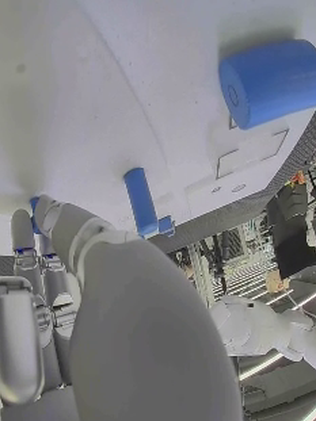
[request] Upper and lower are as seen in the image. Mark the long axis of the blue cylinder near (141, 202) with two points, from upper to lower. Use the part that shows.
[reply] (131, 169) and (150, 235)
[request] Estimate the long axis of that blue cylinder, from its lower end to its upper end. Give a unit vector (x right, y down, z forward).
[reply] (-0.32, -0.89, 0.32)
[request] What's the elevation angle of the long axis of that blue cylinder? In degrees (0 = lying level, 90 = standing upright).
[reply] 88 degrees.
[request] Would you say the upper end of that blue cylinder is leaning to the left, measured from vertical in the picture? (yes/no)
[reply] Yes.
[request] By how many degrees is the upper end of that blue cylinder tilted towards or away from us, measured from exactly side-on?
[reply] Away from us by 23 degrees.
